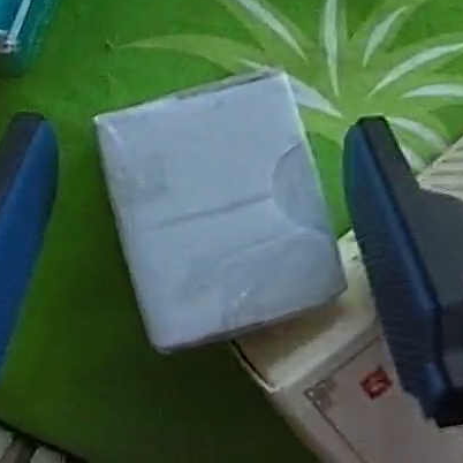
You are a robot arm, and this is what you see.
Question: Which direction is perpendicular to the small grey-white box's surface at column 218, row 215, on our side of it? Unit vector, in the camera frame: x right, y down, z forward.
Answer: (0.09, 0.06, -0.99)

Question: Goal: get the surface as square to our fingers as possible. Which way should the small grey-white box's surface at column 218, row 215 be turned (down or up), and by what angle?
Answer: Turn it 35° down

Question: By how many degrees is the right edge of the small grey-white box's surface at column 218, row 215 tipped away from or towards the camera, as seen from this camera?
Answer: 4° away from the camera

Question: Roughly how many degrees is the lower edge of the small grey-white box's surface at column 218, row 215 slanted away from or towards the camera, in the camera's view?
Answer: 2° away from the camera

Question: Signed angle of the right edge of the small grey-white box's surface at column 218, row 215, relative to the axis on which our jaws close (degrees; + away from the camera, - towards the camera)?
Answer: 3

